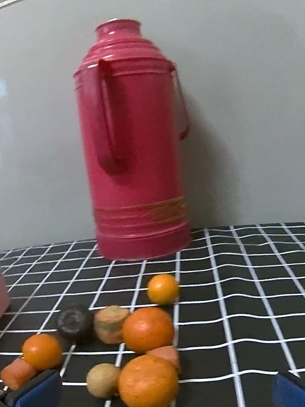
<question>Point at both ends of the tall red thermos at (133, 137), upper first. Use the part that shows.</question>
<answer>(124, 18) and (144, 260)</answer>
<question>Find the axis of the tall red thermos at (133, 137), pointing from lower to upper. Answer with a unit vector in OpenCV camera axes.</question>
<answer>(-0.08, -0.98, -0.20)</answer>
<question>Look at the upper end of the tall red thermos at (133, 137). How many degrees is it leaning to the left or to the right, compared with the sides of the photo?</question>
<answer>Left by 5°.</answer>
